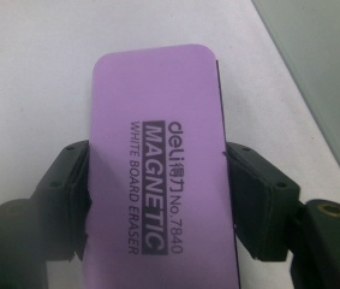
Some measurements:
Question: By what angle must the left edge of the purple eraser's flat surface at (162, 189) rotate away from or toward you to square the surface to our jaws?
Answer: Turn it 10° toward me

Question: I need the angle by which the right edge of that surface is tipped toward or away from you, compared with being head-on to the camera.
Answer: 3° toward me

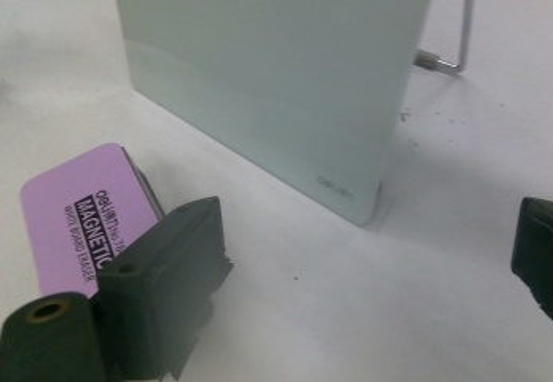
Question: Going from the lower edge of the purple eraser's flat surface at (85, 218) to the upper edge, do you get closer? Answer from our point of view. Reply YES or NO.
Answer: NO

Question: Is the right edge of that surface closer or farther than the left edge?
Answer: Closer

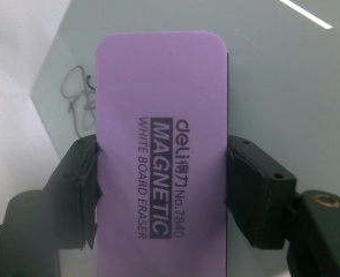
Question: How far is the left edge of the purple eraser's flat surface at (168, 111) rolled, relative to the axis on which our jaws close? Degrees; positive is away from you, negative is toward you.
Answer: 7

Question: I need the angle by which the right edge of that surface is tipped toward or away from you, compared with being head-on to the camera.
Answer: 0°

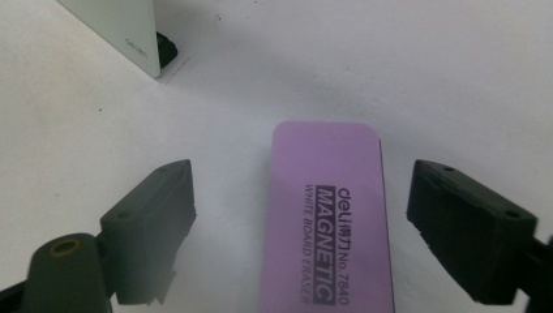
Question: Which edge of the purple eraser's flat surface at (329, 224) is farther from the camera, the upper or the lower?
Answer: The upper edge

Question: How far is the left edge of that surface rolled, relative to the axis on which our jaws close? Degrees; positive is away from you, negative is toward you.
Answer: 5

